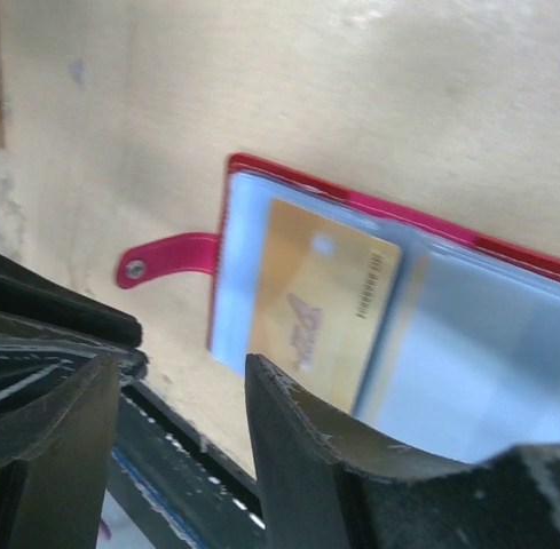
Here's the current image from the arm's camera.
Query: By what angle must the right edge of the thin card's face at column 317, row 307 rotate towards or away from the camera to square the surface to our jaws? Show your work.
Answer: Normal (right, down, forward): [-0.59, 0.27, -0.76]
Line between the fingertips: [0.98, 0.00, 0.19]
Result: Turn it away from the camera by 46°.
